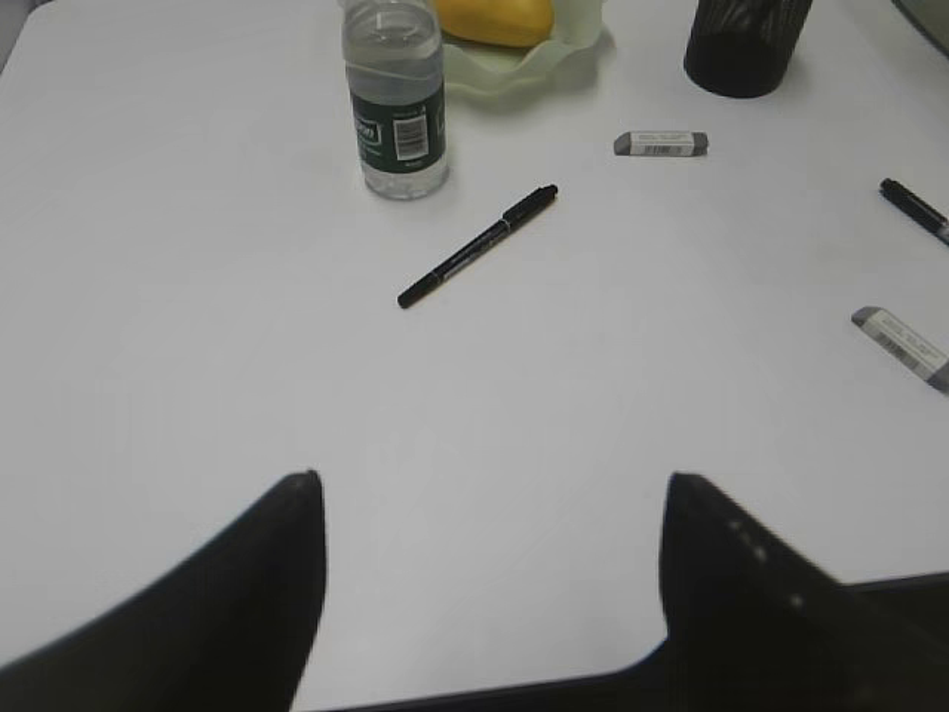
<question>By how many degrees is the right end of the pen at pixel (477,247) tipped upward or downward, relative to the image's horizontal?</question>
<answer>37° up</answer>
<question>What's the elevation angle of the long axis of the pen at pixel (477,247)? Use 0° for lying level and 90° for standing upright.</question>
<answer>1°</answer>
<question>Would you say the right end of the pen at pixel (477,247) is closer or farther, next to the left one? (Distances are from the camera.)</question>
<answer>farther</answer>
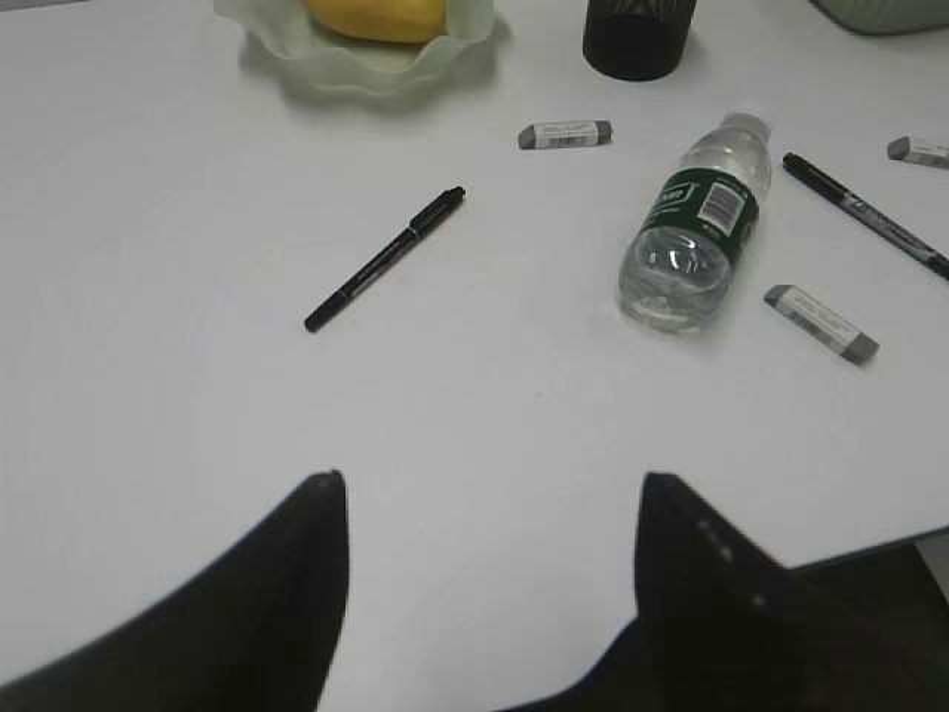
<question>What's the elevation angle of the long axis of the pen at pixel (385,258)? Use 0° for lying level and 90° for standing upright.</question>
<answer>1°</answer>
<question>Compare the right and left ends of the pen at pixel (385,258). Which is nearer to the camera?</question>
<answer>left</answer>
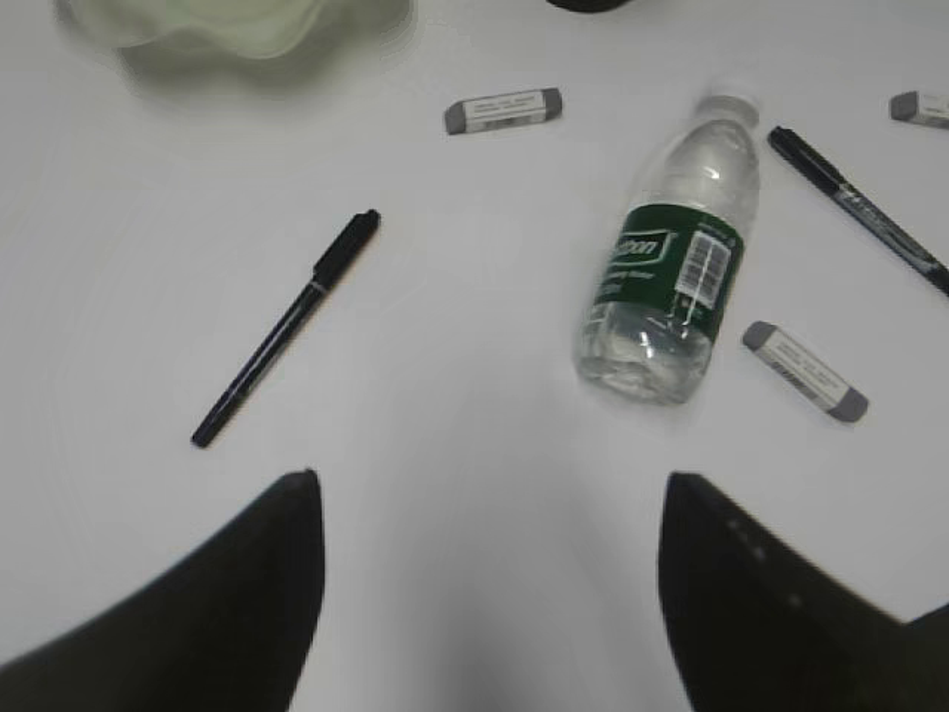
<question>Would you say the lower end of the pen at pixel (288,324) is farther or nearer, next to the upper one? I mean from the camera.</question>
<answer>nearer</answer>
